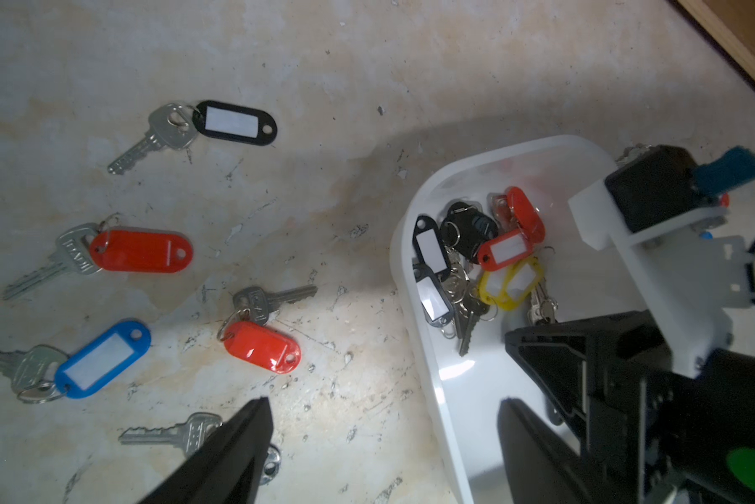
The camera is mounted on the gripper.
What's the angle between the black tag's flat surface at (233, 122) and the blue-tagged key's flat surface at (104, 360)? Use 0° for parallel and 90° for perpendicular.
1 deg

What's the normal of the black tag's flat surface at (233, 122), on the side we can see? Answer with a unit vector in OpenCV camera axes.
(0.23, -0.04, -0.97)

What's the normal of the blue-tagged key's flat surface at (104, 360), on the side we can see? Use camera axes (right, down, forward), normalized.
(0.25, -0.03, -0.97)

